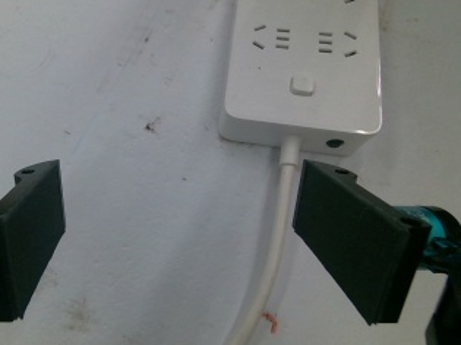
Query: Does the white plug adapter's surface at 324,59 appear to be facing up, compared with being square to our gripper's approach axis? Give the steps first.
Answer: Normal (right, down, forward): [0.14, -0.34, -0.93]
Fingers: [-0.23, -0.29, 0.93]
Result: Yes.
